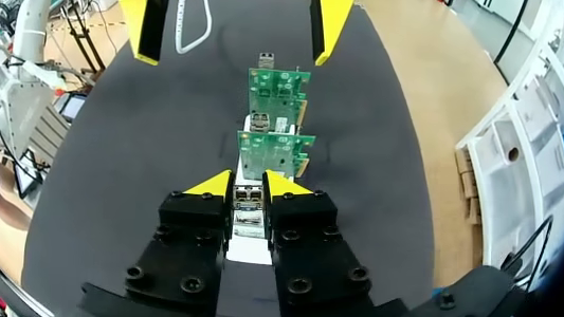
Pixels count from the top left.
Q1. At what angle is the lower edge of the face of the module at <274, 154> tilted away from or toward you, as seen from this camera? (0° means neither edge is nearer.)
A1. 63° away

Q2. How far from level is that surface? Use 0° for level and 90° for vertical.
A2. 88°

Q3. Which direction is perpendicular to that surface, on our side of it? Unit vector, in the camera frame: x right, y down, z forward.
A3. x=-0.05, y=0.90, z=-0.44

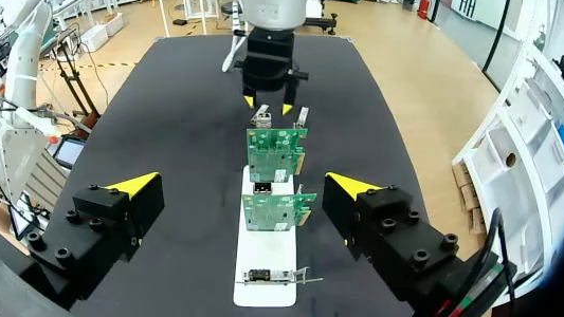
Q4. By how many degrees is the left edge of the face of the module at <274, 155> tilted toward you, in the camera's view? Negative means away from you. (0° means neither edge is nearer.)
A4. 2

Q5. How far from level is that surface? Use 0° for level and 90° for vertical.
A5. 89°

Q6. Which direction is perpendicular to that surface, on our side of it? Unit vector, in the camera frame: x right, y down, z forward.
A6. x=0.04, y=0.84, z=-0.55

